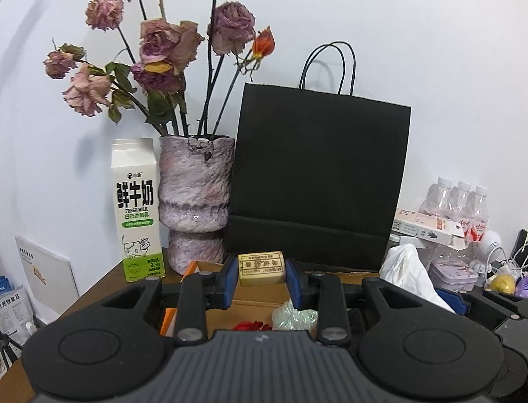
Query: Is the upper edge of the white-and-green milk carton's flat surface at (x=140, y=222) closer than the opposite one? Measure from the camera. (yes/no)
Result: Yes
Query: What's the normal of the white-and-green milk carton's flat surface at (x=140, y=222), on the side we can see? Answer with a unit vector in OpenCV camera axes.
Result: x=0.52, y=0.27, z=-0.81
